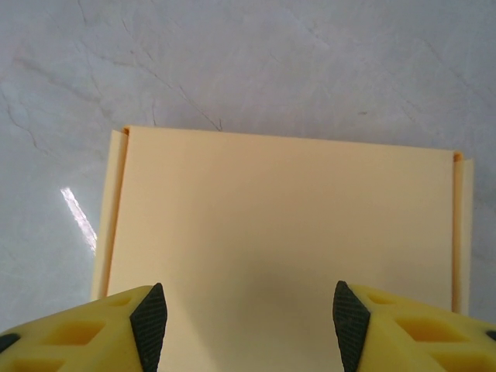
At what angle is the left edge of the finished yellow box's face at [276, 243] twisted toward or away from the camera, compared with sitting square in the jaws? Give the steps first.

Normal (right, down, forward): x=-0.06, y=-0.10, z=-0.99
Line between the fingertips: x=1.00, y=-0.01, z=0.00
Result: Away by 3 degrees

